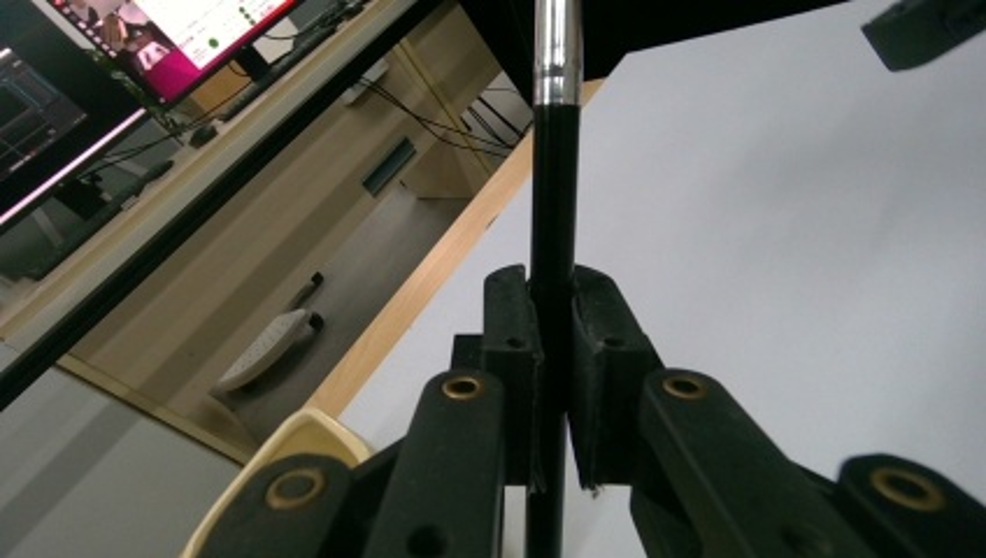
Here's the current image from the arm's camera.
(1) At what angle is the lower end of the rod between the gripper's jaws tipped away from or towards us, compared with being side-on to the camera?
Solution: Away from us by 6°.
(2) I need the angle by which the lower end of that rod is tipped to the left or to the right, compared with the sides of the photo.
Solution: 0°.
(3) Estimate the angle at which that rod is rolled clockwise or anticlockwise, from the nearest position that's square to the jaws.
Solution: 0°.
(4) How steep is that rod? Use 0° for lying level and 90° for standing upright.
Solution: 44°.
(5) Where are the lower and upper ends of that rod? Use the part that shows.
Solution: (552, 557) and (555, 0)
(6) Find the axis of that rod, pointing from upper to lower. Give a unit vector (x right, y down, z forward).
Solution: x=0.00, y=1.00, z=0.08
